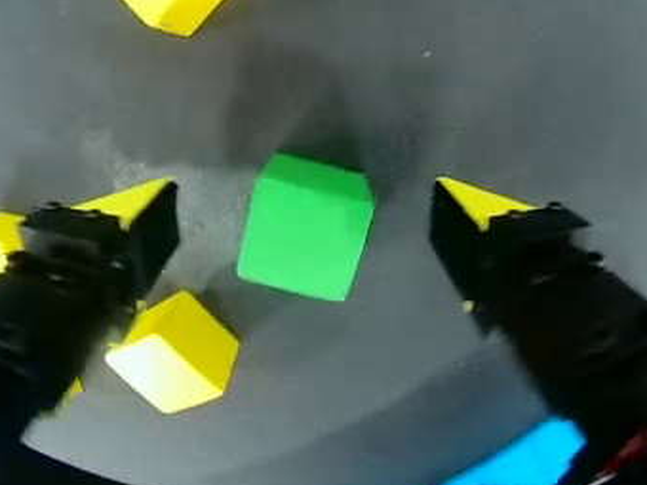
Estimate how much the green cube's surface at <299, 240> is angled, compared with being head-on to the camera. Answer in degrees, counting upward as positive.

-22

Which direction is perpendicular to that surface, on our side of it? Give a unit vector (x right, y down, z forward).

[-0.08, 0.37, -0.92]

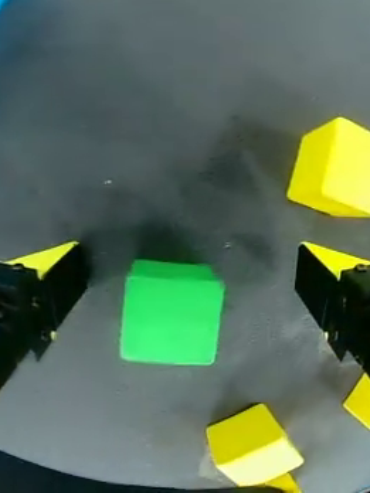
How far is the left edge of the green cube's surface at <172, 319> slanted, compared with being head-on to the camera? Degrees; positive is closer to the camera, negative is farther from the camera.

2

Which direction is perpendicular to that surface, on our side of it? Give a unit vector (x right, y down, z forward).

[0.08, 0.07, -0.99]

